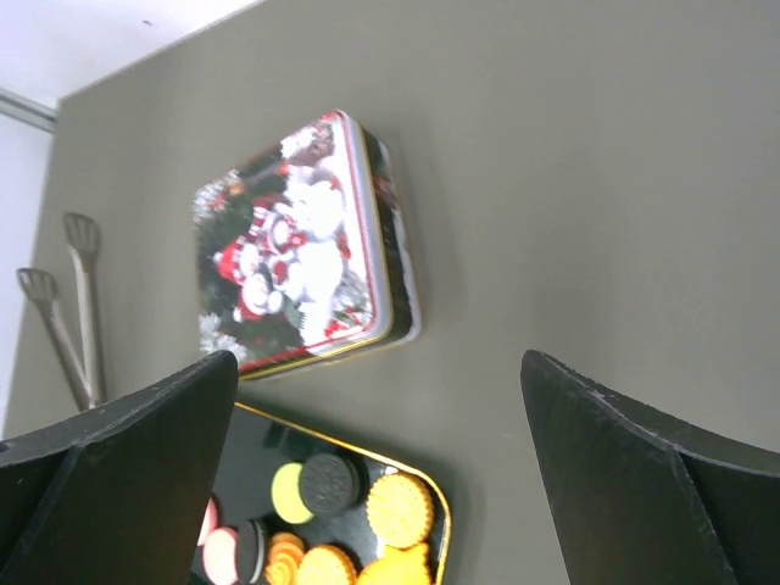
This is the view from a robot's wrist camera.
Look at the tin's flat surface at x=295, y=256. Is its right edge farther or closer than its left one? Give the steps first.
Normal (right, down, forward): x=-0.51, y=-0.17, z=-0.84
Result: closer

